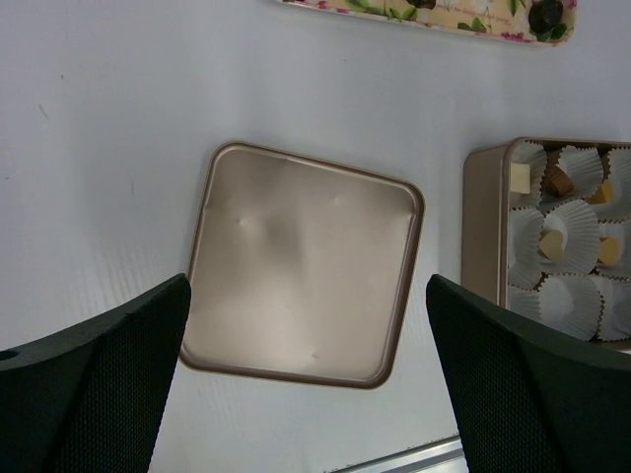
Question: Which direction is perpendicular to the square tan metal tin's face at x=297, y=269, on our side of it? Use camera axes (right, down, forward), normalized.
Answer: [0.21, 0.05, -0.98]

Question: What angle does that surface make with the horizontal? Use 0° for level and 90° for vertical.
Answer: 0°

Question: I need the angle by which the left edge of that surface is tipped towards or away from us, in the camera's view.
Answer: Towards us by 10°

